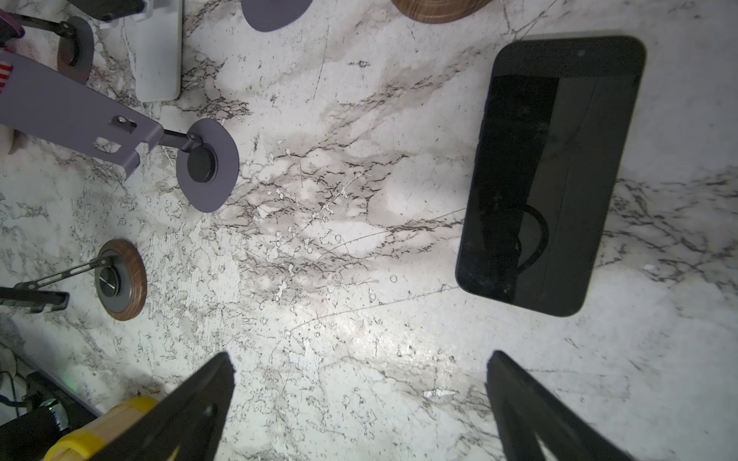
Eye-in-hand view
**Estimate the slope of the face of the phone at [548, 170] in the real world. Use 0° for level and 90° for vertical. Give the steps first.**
Normal (right, down, forward): [-0.34, 0.10, -0.94]
Up: [-0.32, 0.08, -0.94]
Result: 1 degree.

